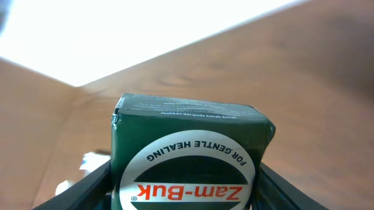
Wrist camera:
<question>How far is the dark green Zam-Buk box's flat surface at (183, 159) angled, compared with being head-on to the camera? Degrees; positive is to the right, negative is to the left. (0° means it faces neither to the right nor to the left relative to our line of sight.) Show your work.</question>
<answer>Normal (right, down, forward): x=0.10, y=0.27, z=-0.96
Result: 6</answer>
